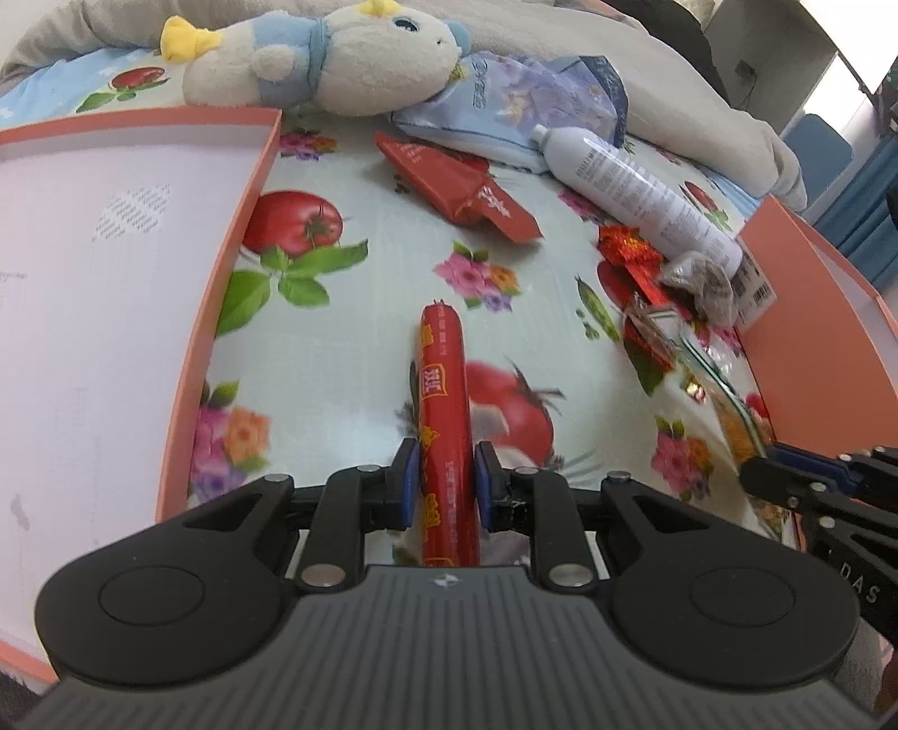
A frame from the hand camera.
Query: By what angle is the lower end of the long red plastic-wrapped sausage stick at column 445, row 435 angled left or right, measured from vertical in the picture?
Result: Right by 4 degrees
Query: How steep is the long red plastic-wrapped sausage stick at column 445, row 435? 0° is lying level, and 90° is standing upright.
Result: 4 degrees
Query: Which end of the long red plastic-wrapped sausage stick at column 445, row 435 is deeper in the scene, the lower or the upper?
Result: The upper end
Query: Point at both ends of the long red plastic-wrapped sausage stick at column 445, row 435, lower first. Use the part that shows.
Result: column 454, row 567 and column 436, row 301
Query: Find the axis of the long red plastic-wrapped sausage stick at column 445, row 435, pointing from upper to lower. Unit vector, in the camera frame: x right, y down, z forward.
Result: [0.06, 0.80, -0.60]
